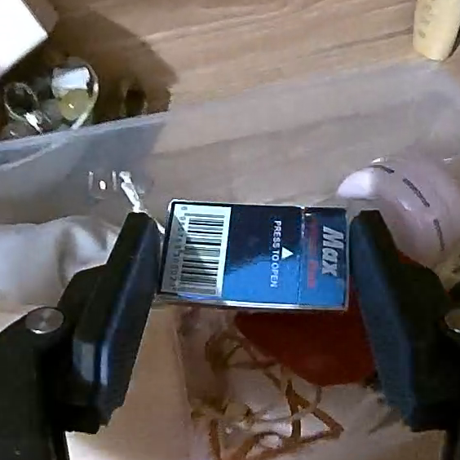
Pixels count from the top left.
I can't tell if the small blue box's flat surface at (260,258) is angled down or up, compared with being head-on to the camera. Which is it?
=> Up.
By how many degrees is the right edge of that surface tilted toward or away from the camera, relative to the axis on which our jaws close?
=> 5 degrees toward the camera.
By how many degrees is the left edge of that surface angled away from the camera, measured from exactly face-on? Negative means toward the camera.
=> 4
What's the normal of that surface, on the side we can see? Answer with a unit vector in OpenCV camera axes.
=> [-0.12, -0.33, -0.94]
